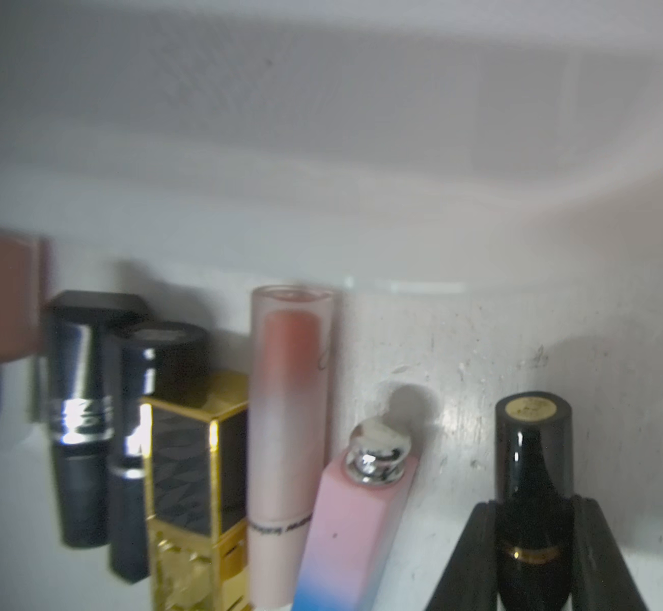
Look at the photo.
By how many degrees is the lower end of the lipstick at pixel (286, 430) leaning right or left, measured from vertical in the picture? 3° left
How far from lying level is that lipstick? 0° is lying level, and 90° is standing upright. 3°
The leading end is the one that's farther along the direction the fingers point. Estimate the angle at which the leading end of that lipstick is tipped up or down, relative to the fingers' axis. 74° up
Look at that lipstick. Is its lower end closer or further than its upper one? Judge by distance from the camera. further
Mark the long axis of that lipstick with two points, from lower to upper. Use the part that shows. (275, 608) and (295, 286)
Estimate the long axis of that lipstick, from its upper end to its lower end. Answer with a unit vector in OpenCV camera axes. x=-0.08, y=0.97, z=0.22
